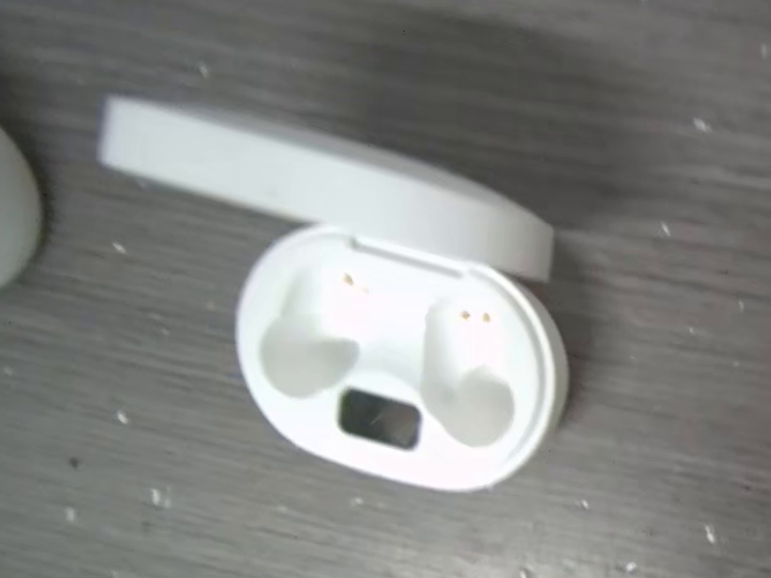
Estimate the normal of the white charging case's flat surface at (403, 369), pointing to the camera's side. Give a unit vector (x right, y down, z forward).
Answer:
(-0.56, 0.02, -0.83)
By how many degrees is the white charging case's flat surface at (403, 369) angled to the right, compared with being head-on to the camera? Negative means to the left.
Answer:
-33
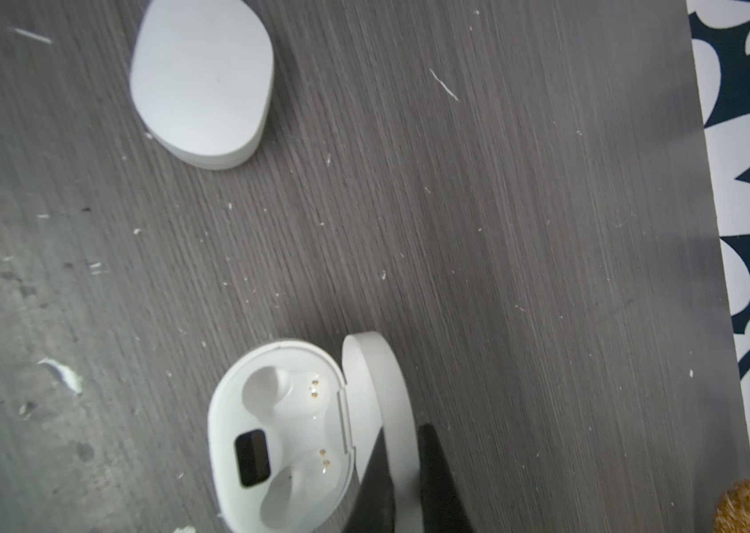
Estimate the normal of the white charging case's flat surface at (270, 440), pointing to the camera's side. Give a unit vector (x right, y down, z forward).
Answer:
(0.31, -0.12, -0.94)
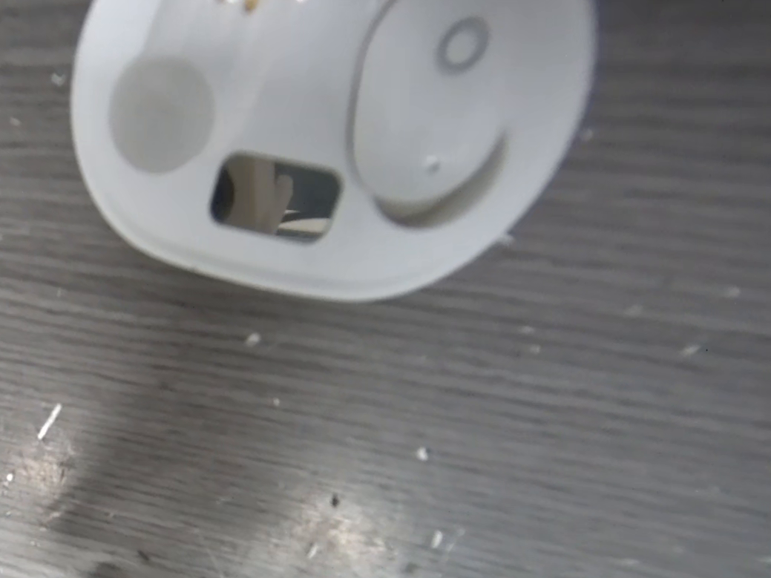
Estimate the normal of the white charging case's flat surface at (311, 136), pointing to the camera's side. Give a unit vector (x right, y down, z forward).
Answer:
(0.24, 0.16, -0.96)
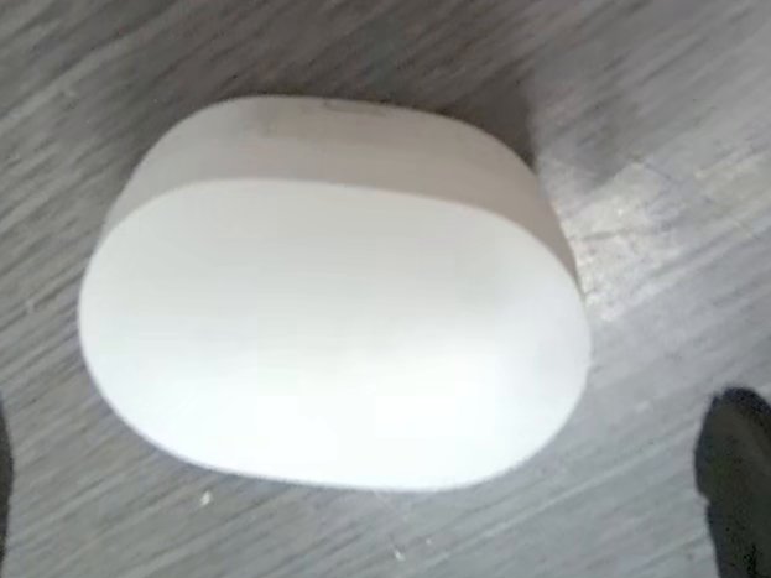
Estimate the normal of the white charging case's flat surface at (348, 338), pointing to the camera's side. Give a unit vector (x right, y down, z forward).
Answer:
(0.00, 0.61, -0.79)
